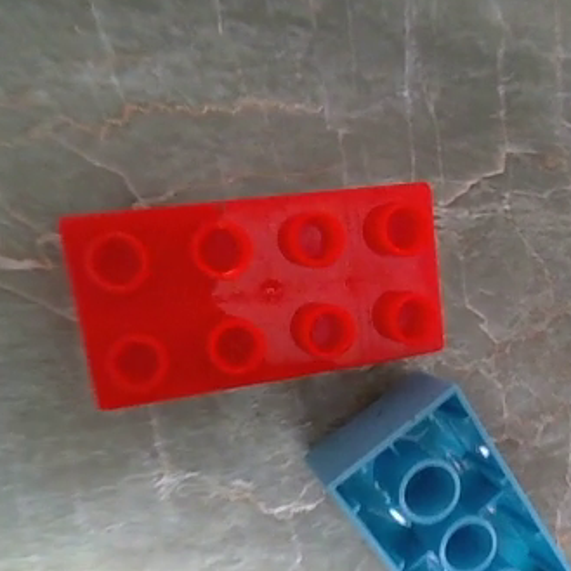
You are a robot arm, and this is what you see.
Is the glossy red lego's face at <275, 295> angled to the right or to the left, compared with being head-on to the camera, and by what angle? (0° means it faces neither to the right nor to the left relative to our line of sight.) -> Right by 12 degrees.
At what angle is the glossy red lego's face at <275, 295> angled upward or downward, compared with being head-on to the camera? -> Down by 5 degrees.
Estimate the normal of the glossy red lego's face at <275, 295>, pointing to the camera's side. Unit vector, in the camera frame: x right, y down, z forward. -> [0.22, 0.07, -0.97]
